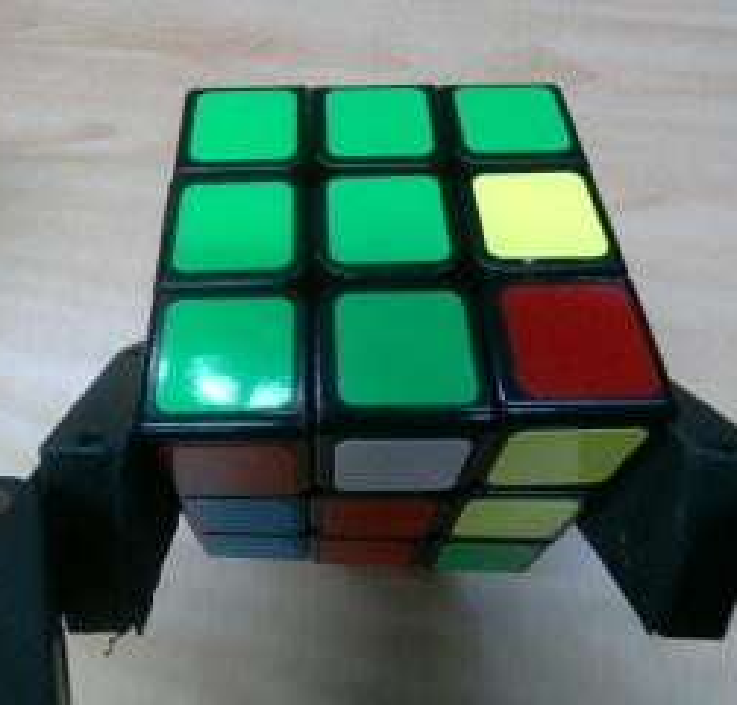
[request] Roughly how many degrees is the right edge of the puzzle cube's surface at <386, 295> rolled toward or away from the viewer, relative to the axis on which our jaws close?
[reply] toward by 4°
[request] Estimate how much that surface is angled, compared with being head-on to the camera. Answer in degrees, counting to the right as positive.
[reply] 3
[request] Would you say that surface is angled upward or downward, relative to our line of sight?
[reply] up
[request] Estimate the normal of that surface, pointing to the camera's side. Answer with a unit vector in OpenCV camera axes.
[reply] [0.02, -0.51, -0.86]
